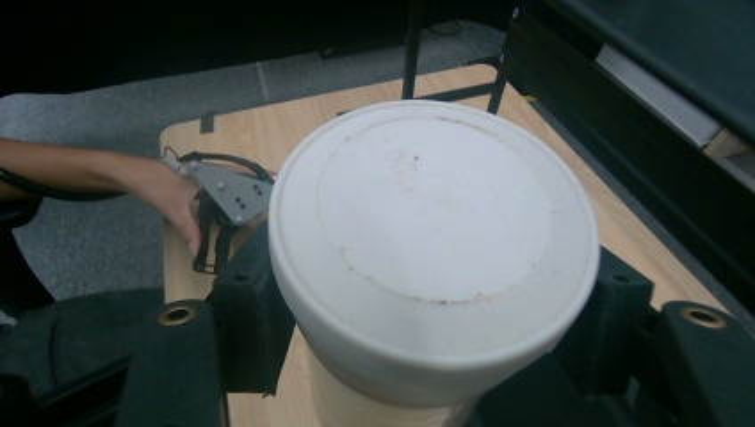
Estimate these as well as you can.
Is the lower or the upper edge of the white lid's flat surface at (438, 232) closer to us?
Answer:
the lower edge
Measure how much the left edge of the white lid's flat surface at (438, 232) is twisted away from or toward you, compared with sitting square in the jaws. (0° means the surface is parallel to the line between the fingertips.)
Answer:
3 degrees toward me
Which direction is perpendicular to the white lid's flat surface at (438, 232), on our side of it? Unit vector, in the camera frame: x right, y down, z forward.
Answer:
x=0.06, y=-0.60, z=-0.80
